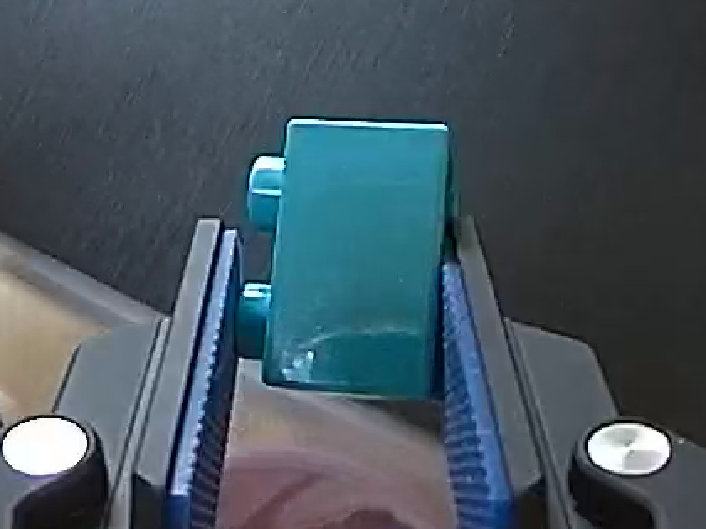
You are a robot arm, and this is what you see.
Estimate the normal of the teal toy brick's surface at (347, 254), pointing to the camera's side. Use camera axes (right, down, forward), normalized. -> (-0.12, -0.14, -0.98)
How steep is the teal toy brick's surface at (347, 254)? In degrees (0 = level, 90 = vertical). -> 15°
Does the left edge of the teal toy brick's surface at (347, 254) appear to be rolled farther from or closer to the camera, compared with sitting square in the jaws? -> farther
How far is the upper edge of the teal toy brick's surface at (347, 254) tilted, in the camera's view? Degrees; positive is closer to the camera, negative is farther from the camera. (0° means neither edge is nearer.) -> -8
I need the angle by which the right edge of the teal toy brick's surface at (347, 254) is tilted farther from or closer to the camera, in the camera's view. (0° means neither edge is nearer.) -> 7° closer
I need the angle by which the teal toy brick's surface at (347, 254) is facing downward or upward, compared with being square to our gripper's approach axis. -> 37° up
